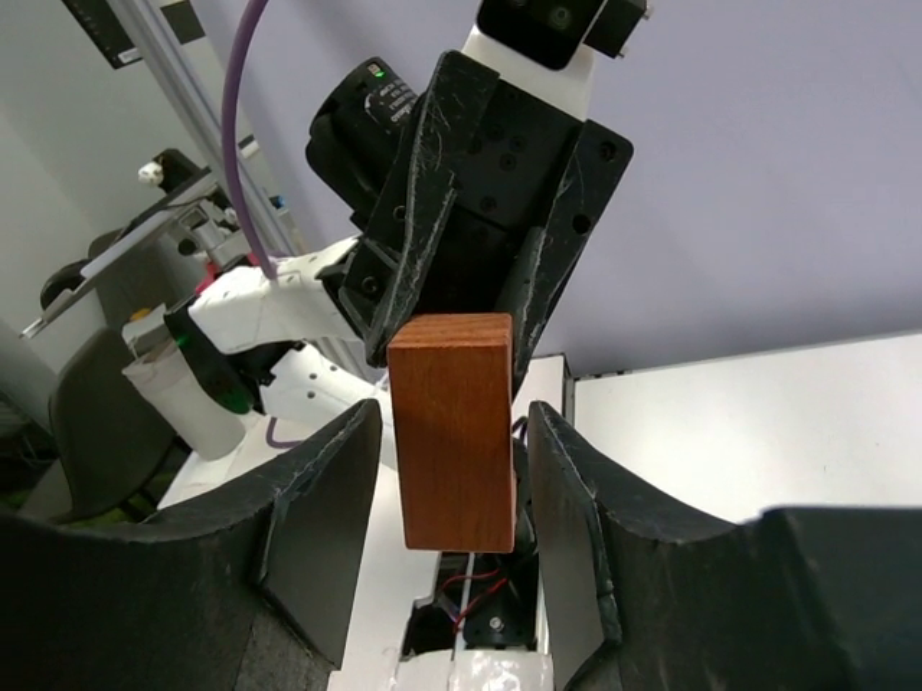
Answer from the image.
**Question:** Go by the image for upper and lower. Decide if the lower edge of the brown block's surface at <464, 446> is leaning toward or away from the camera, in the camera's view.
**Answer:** Away.

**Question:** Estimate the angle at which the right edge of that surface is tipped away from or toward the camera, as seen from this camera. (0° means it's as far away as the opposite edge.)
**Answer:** 8° toward.

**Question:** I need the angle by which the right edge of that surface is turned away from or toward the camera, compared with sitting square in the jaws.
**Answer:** 6° toward.

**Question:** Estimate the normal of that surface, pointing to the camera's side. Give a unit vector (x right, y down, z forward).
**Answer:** (-0.13, 0.28, -0.95)

